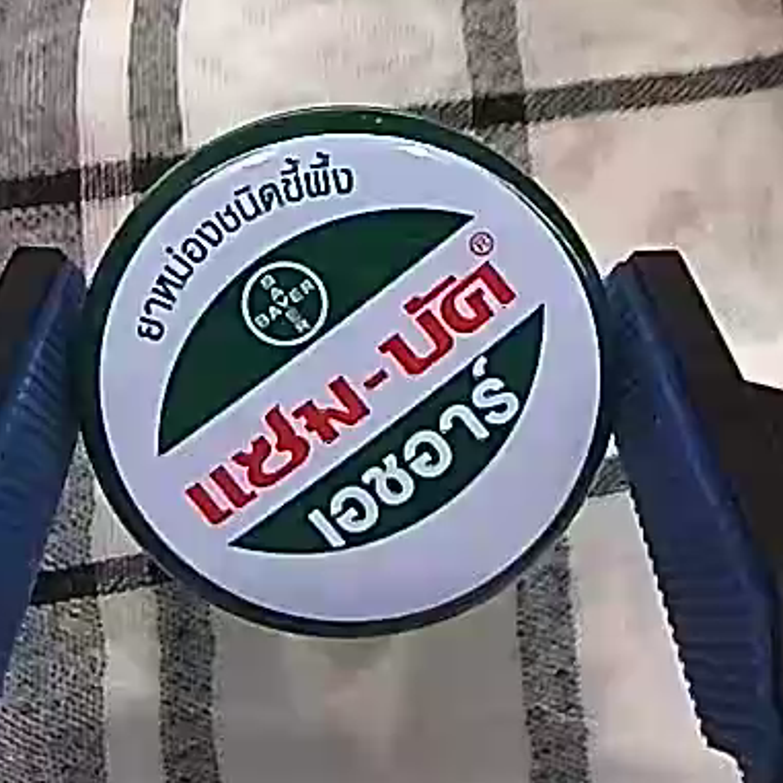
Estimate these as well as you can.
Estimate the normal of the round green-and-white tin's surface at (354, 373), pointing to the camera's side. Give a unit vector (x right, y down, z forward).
[0.04, 0.13, -0.99]
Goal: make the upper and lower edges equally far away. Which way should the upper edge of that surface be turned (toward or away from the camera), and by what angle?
Turn it away from the camera by 6°
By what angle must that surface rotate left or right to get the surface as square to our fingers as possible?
Turn it right by 1°
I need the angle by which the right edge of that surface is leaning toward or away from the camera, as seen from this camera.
Away by 1°
